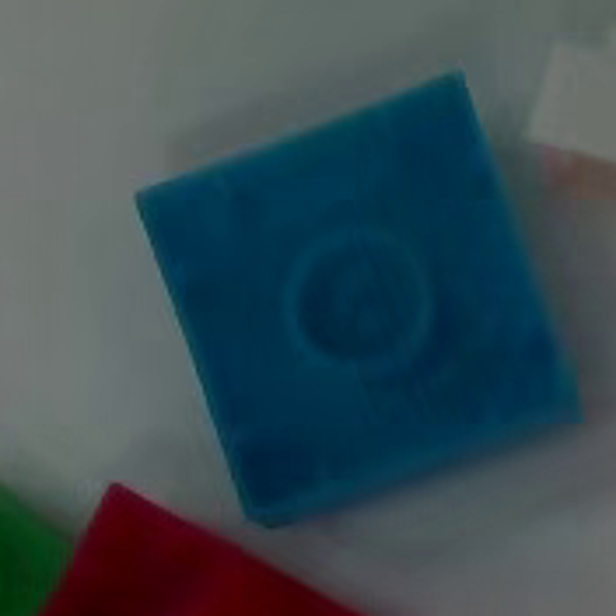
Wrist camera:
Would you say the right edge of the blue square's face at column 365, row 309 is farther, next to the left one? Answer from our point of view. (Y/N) N
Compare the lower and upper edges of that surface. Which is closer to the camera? Lower.
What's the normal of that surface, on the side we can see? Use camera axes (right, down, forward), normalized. x=-0.22, y=-0.22, z=-0.95
